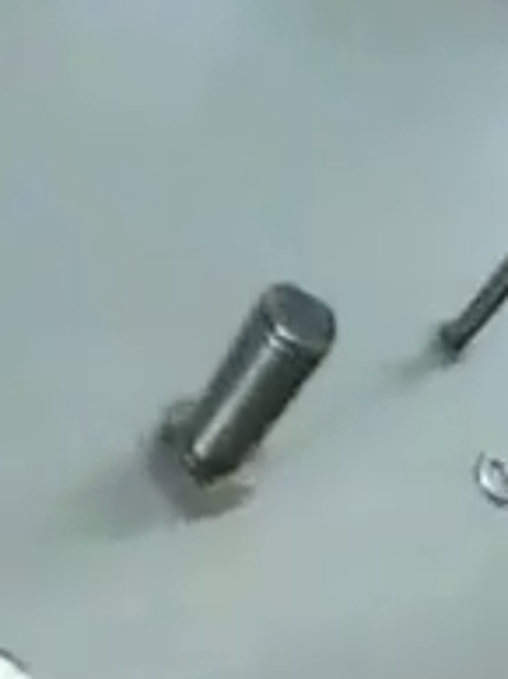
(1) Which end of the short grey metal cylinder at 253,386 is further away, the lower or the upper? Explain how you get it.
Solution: Ends: lower 189,474; upper 315,296
Axis, upper to lower (right, down, forward): x=-0.44, y=0.65, z=0.62
Result: Lower
